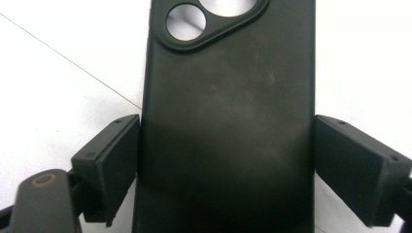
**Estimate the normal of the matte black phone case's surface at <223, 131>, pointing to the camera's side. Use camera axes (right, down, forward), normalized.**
(-0.02, -0.05, -1.00)

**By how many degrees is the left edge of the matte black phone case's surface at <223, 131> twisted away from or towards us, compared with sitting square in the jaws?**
2° away from us.

